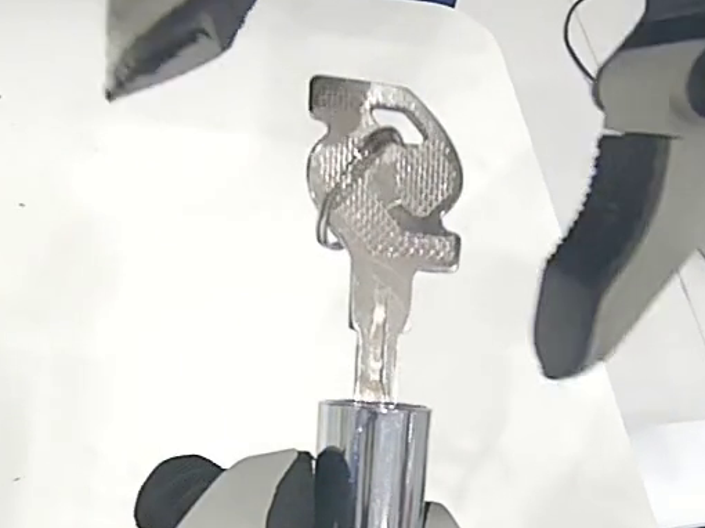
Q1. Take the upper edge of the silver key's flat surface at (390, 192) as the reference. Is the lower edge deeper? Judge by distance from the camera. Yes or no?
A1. No

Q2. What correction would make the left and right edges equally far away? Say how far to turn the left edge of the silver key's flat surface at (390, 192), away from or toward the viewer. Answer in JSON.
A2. {"turn": "away", "degrees": 3}

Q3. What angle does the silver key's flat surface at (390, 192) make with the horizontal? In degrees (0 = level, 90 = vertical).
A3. 34°

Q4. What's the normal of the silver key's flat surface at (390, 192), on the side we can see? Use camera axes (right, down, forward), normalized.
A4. (0.00, -0.17, -0.99)

